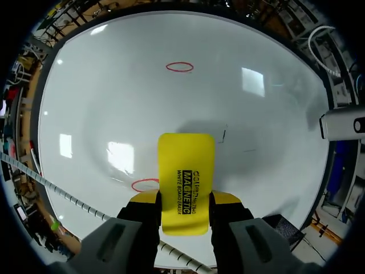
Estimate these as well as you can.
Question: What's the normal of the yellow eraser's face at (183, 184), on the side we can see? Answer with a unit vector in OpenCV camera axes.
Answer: (0.01, -0.06, -1.00)

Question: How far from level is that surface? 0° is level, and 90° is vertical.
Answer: 6 degrees

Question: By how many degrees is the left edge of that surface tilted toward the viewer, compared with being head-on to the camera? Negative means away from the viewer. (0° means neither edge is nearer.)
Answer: 1

